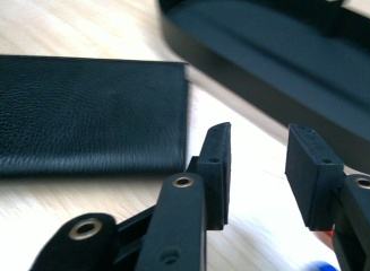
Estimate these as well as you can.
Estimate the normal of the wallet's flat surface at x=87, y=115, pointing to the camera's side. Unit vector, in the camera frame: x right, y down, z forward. x=-0.06, y=-0.58, z=-0.81
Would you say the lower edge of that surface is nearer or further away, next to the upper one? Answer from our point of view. Nearer
